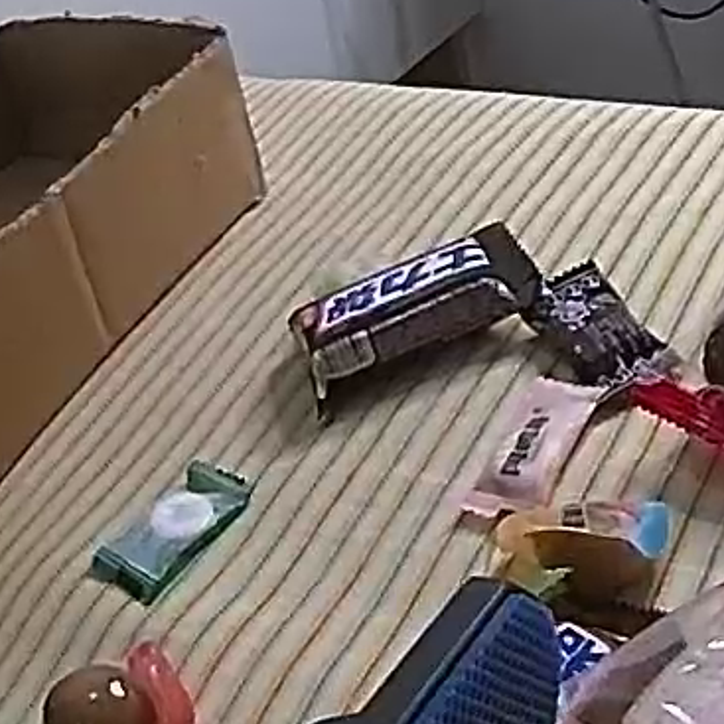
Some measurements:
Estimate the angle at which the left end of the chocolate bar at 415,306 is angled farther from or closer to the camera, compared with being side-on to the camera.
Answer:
7° closer to the camera
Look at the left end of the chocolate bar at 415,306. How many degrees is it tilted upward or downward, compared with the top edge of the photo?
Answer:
23° downward
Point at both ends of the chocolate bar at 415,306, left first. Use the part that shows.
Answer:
300,356 and 533,258
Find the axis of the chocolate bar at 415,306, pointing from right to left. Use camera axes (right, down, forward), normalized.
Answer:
(-0.92, 0.39, -0.07)
